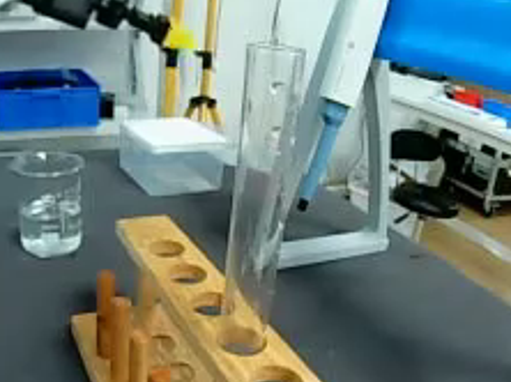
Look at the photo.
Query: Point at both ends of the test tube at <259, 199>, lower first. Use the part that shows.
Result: <236, 353> and <277, 44>
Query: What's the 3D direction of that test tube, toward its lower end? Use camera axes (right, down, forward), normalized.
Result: (-0.12, 0.90, 0.42)
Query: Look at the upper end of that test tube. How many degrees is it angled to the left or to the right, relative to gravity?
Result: 0°
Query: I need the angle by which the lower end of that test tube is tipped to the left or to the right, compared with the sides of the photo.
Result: to the left by 8°
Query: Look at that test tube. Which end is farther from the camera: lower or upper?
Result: the lower end
